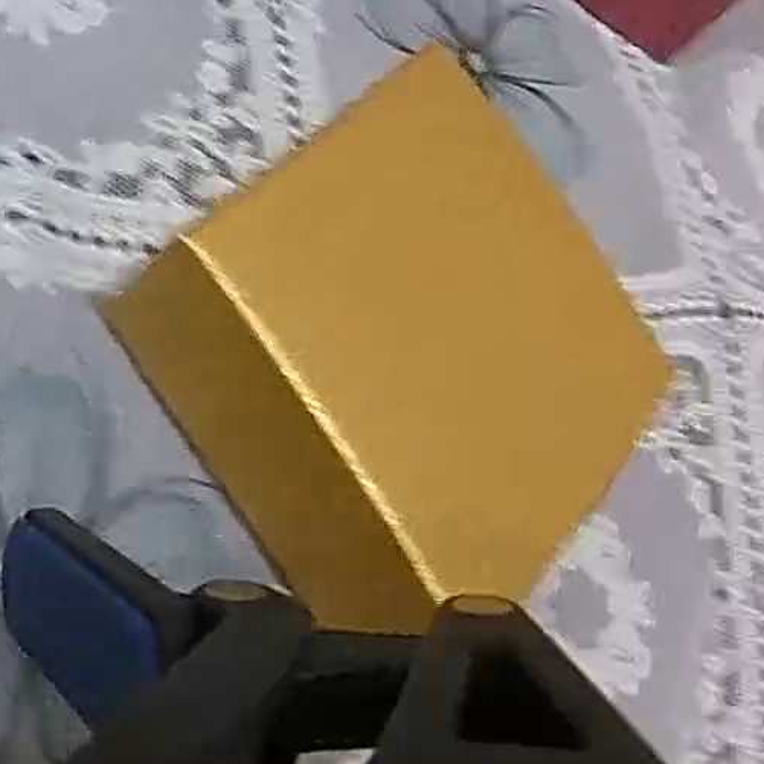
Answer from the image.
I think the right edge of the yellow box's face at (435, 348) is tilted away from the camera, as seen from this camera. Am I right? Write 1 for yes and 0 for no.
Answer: 1
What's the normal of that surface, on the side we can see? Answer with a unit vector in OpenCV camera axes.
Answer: (0.57, -0.32, -0.76)
